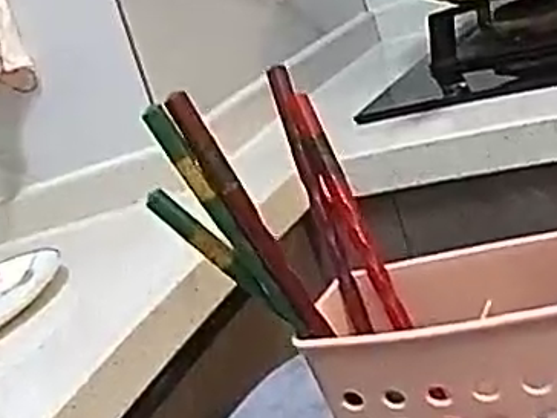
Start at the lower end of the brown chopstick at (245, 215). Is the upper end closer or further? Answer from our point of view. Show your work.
Ends: upper (171, 93); lower (323, 337)
Axis, lower to upper (right, down, forward): x=-0.51, y=-0.81, z=-0.27
Result: Closer

